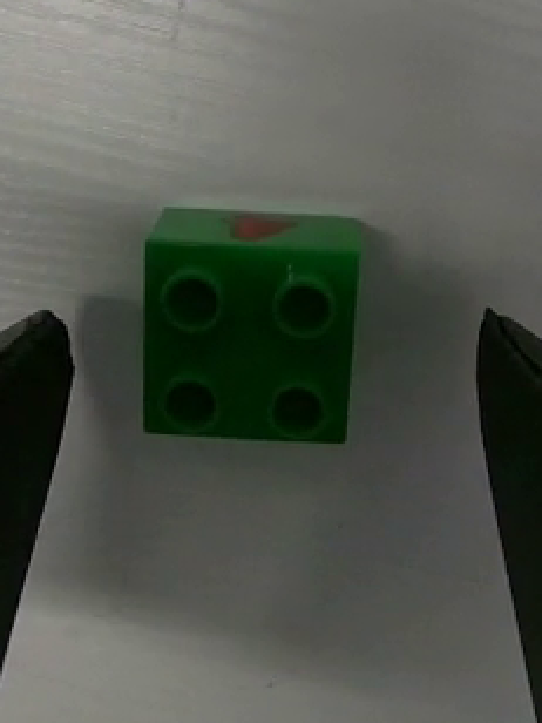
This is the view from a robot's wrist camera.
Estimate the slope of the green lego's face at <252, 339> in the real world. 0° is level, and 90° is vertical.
2 degrees
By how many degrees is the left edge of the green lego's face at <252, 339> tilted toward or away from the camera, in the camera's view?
6 degrees away from the camera
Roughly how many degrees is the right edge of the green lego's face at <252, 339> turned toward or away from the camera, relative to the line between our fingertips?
2 degrees toward the camera
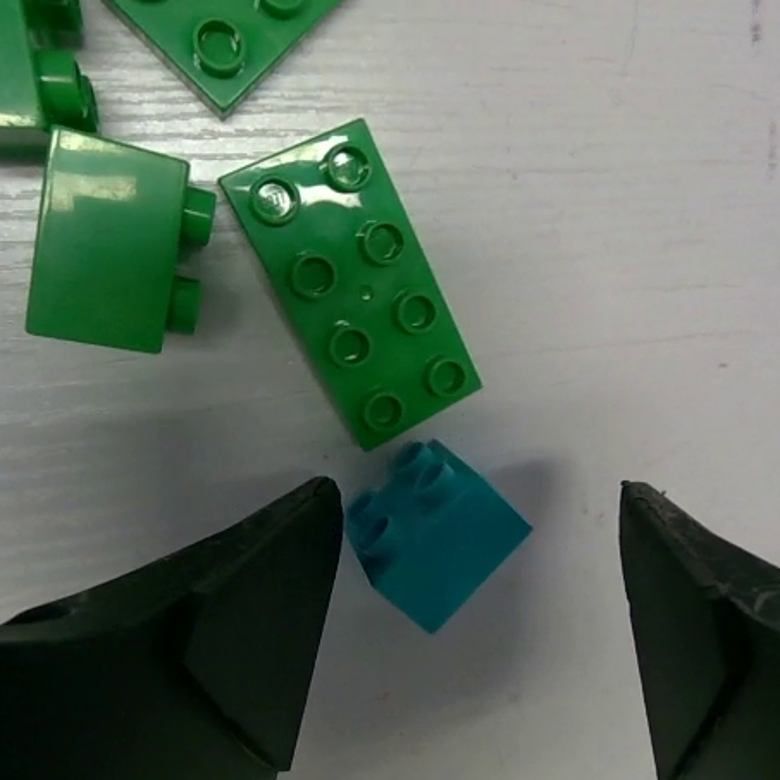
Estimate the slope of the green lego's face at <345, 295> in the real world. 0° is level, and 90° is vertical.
1 degree
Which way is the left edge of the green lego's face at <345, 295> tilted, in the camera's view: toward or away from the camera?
Toward the camera
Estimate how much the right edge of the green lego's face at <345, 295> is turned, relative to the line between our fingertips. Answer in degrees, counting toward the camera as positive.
-24
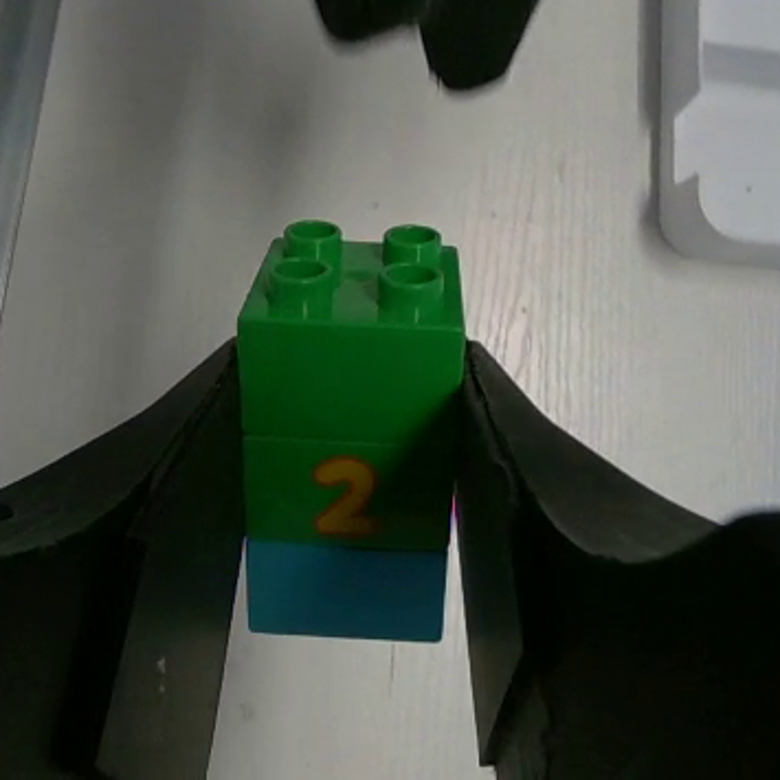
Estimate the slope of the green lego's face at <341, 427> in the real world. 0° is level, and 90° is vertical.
38 degrees
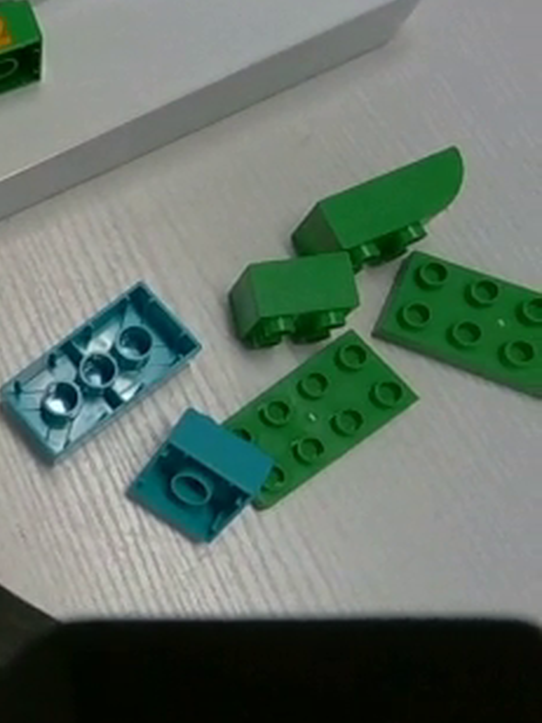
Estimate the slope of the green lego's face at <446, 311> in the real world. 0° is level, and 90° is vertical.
4 degrees
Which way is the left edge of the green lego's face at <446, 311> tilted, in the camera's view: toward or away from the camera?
Toward the camera
